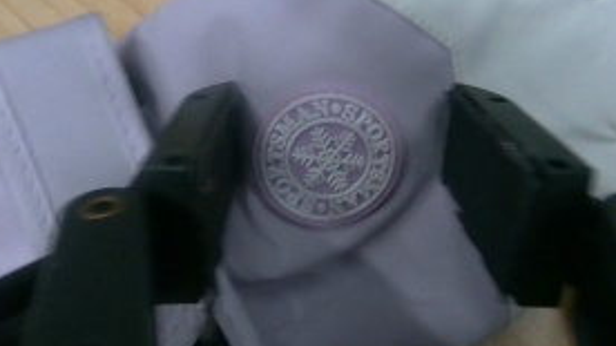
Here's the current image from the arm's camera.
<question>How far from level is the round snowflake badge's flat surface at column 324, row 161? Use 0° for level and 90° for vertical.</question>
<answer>19°</answer>
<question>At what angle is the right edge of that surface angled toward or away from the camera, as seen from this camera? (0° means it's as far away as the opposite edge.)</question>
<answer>0°</answer>
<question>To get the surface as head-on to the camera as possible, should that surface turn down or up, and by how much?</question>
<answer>turn it up by 3°</answer>
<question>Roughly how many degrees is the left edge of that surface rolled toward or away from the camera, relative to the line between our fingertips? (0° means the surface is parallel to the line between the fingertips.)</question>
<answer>away by 4°</answer>
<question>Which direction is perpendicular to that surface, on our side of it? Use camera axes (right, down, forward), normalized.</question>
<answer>(-0.03, 0.08, -1.00)</answer>
